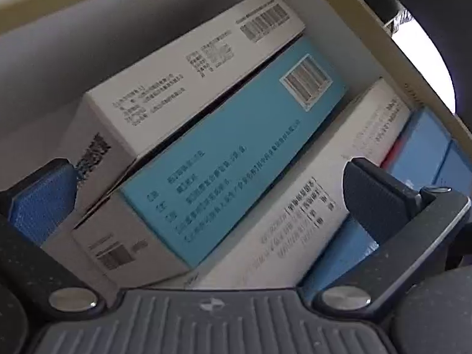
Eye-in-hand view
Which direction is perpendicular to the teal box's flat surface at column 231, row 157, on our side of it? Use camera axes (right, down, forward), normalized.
(0.50, -0.33, -0.80)
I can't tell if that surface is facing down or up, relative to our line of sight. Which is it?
up
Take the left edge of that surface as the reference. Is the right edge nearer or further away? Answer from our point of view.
further away
